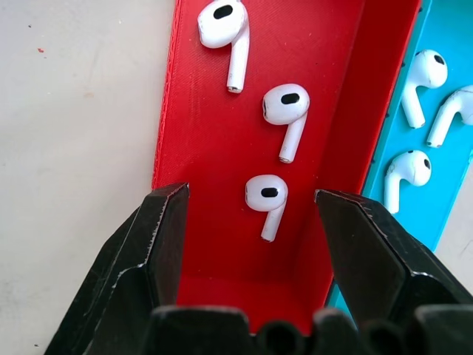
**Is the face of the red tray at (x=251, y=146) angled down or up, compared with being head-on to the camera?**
Down

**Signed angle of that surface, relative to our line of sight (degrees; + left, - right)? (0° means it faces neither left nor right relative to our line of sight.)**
-11

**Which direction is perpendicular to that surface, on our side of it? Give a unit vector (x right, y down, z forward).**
[0.14, 0.27, -0.95]

